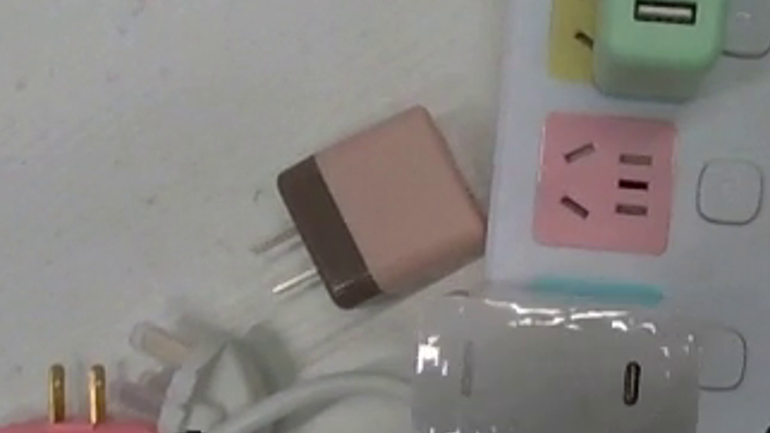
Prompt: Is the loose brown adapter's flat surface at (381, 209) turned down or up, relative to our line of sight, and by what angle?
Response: 6° up.

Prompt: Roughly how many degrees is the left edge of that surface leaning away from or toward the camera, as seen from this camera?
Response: 10° away.

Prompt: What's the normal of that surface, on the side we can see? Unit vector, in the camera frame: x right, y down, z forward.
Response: [-0.17, -0.10, -0.98]

